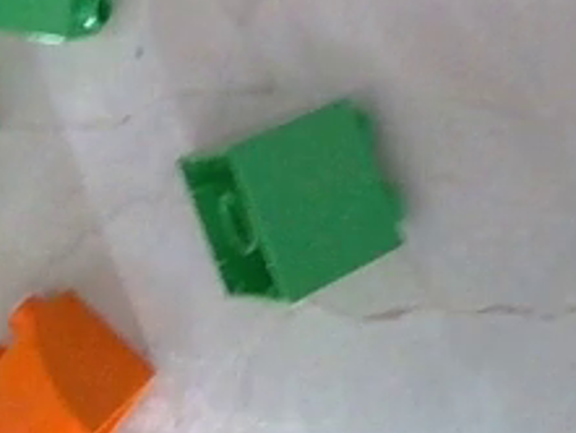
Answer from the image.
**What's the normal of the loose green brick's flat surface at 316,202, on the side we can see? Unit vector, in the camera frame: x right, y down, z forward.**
x=0.43, y=-0.02, z=-0.90

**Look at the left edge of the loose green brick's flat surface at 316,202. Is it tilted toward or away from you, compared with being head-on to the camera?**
Toward.

